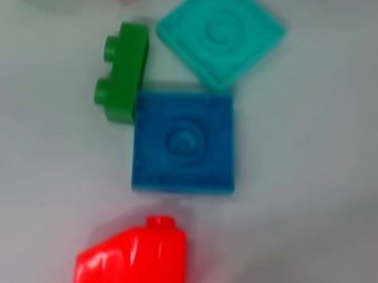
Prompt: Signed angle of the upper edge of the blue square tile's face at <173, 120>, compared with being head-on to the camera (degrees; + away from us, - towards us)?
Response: 18

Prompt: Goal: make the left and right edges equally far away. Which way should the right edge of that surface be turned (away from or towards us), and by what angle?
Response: Turn it towards us by 5 deg.

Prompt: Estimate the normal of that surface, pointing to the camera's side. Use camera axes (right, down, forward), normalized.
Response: [0.10, -0.27, -0.96]

